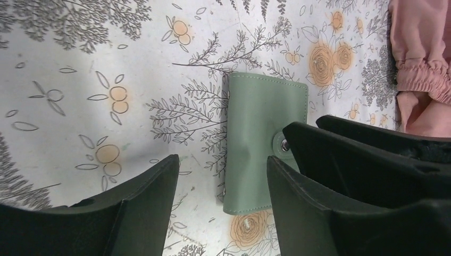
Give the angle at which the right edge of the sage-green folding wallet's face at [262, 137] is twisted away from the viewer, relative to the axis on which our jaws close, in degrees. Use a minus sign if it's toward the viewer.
27
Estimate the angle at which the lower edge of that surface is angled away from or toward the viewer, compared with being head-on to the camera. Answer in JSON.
{"direction": "away", "degrees": 4}
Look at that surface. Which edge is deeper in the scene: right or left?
Right
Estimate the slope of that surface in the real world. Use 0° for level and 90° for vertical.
4 degrees
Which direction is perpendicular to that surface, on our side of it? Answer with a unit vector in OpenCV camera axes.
[0.46, 0.03, -0.89]
